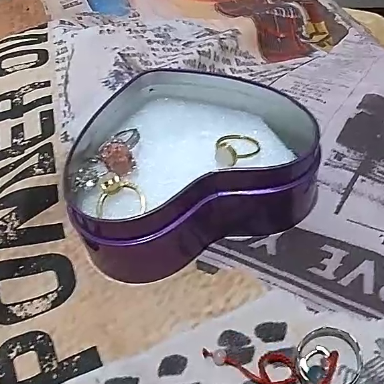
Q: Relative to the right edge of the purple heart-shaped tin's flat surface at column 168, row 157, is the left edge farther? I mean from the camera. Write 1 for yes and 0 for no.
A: 1
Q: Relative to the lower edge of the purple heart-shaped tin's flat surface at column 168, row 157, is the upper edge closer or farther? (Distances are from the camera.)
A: Farther
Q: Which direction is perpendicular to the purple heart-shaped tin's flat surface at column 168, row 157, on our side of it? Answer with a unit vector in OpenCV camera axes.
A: x=-0.09, y=-0.75, z=-0.65
